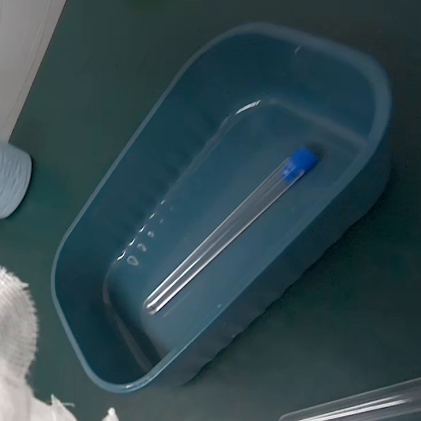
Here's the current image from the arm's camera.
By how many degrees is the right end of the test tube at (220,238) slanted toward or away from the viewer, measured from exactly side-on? 5° toward the viewer
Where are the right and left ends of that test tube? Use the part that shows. (310,150) and (146,310)
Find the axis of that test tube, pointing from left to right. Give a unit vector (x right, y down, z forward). (0.70, -0.71, -0.05)
